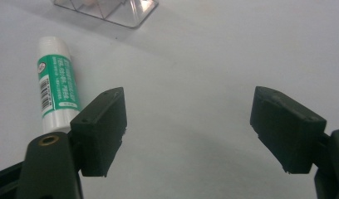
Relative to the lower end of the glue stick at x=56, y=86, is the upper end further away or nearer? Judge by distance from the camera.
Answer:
Further away
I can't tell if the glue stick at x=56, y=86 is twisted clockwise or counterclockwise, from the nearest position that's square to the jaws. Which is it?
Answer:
CCW
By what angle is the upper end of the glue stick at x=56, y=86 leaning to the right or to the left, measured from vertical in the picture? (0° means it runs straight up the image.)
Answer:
Left by 7 deg
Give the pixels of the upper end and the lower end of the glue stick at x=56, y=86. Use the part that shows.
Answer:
x=50, y=36 and x=62, y=133
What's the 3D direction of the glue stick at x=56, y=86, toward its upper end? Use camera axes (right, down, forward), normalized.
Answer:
x=-0.38, y=-0.79, z=0.48
